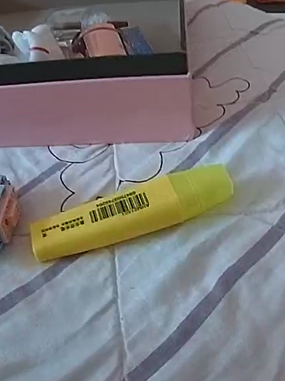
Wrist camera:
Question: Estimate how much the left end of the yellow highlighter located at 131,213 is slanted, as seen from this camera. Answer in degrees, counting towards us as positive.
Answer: 0

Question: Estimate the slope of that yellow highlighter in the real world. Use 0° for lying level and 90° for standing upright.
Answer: 5 degrees

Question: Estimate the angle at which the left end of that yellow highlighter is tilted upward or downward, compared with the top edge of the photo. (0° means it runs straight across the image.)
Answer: down by 18 degrees

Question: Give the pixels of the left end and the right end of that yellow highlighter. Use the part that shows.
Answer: 31,244 and 231,180

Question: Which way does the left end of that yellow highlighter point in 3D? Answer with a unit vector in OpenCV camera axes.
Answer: [-0.95, 0.31, -0.05]

